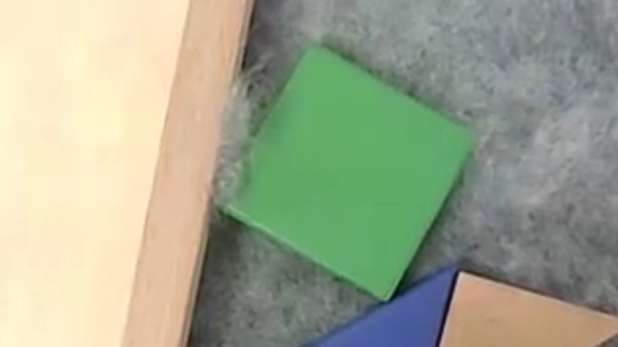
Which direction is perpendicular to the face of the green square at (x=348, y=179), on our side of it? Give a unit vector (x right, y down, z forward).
(-0.02, -0.13, -0.99)

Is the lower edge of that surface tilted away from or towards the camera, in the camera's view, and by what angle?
7° towards the camera.

